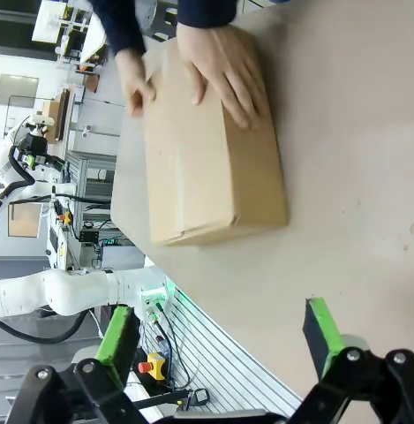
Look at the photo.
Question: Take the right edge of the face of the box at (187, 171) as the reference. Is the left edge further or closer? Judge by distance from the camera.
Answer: Further.

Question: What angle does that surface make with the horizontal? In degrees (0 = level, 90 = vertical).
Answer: 1°.

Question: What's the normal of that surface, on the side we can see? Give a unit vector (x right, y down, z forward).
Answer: x=-0.81, y=-0.05, z=-0.59

